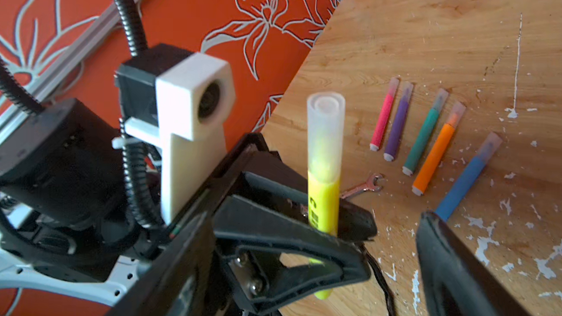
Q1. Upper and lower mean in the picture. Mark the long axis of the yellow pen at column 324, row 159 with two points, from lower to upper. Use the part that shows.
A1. column 323, row 235 and column 325, row 92

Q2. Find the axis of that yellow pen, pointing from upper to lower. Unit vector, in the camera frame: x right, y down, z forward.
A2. x=0.07, y=0.71, z=0.70

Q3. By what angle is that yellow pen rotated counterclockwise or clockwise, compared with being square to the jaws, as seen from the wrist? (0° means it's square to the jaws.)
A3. 0 deg

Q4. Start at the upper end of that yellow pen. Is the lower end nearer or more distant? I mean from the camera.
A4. more distant

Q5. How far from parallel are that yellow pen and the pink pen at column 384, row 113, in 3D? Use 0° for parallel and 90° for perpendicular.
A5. 65 deg

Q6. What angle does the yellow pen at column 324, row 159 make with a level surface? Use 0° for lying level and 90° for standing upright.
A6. 50 deg

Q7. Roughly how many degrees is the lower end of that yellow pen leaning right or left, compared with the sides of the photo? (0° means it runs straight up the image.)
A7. 1 deg left

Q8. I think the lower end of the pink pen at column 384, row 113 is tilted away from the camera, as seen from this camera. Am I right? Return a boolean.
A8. false

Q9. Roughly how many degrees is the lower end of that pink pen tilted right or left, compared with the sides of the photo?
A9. 17 deg left

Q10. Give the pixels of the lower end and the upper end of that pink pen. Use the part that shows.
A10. column 373, row 150 and column 396, row 77

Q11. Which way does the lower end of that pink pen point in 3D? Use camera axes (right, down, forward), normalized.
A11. x=-0.45, y=0.86, z=-0.24

